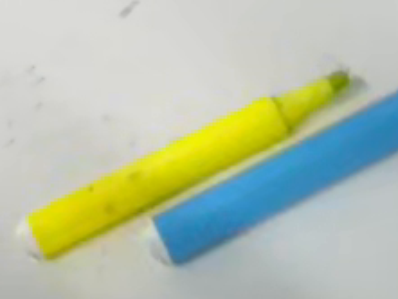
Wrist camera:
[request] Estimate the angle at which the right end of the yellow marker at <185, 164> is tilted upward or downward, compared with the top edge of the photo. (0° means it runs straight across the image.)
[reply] 27° upward
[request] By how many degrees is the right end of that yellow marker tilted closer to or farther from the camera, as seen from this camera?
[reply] 2° farther from the camera
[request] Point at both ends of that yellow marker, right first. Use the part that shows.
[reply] <352, 79> and <25, 244>
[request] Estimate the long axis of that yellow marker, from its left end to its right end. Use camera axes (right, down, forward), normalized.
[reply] [0.89, -0.45, 0.05]
